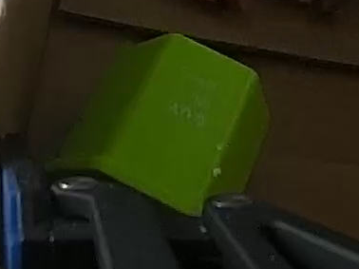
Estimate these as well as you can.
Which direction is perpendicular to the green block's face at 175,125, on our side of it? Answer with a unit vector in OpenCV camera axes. [0.22, -0.42, -0.88]
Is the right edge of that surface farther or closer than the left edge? farther
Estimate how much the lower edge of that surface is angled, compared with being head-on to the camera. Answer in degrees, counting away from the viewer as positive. -26
